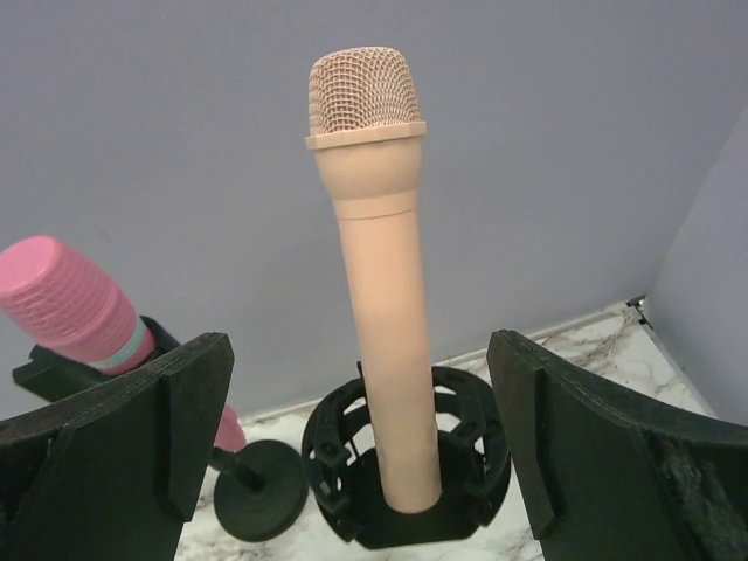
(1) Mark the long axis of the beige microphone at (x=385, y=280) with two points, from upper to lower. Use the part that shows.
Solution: (x=355, y=48) and (x=415, y=512)
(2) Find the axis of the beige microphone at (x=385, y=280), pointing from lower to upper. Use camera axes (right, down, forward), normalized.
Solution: (-0.13, -0.94, -0.33)
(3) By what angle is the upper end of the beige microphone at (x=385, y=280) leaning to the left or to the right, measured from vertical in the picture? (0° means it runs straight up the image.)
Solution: 7 deg left
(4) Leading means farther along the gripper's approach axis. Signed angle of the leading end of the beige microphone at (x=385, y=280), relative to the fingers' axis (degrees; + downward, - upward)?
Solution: -60
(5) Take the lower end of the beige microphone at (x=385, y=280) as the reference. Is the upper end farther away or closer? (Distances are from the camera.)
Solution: Closer
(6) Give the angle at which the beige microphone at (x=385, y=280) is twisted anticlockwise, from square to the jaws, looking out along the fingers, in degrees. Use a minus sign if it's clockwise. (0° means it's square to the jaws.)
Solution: 8
